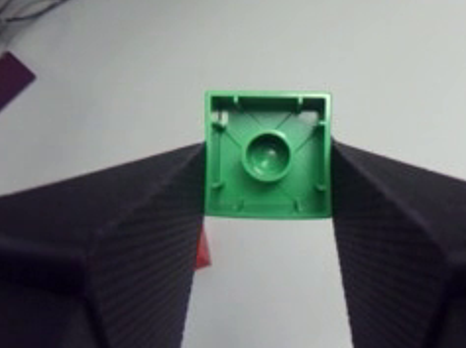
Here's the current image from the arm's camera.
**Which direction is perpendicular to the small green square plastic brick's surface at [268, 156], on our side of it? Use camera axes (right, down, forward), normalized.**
x=-0.14, y=0.14, z=-0.98

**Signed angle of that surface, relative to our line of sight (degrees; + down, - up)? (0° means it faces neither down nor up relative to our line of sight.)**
6

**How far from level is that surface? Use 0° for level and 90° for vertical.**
47°

